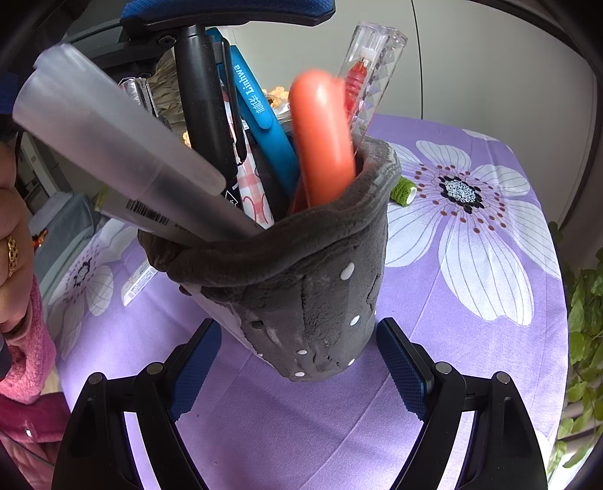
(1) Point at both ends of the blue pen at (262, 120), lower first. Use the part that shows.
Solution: (296, 195) and (227, 48)
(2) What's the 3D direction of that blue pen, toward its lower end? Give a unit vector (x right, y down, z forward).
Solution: (0.37, 0.78, 0.51)
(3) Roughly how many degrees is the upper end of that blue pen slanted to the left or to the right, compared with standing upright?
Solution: 9 deg to the left
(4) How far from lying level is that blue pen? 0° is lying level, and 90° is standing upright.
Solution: 73 deg
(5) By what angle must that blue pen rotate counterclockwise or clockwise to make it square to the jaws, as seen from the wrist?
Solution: Turn it 23 deg clockwise
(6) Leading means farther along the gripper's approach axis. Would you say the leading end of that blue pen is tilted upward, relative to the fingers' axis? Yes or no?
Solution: No
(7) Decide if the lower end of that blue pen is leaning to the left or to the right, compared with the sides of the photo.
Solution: To the right
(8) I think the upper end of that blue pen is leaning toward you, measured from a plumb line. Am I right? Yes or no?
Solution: No
